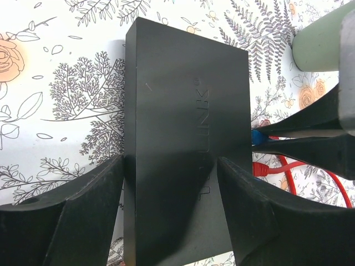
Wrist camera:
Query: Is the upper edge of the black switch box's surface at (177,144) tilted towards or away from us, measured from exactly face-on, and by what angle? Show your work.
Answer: Normal (right, down, forward): x=0.51, y=-0.08, z=-0.86
Result: Away by 2 degrees.
